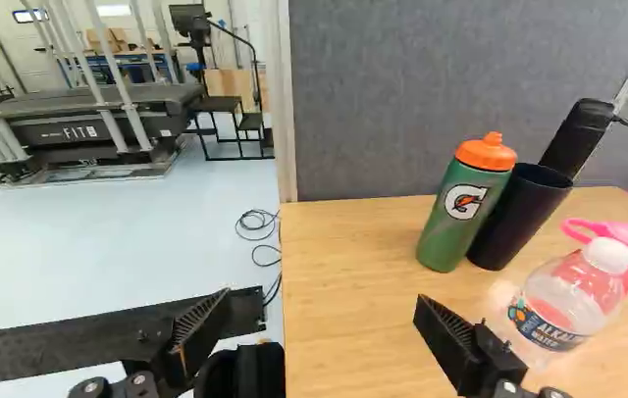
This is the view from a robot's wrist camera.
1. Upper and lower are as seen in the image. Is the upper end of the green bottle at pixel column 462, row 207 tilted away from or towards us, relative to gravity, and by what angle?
away from us by 2°
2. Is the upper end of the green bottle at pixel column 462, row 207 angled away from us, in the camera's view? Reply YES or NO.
NO
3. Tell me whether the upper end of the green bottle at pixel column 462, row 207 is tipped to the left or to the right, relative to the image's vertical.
to the right
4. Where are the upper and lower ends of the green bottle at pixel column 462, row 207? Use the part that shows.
column 498, row 132 and column 432, row 269
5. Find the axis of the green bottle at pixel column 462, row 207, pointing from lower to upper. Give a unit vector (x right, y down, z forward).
(0.03, -0.88, -0.47)
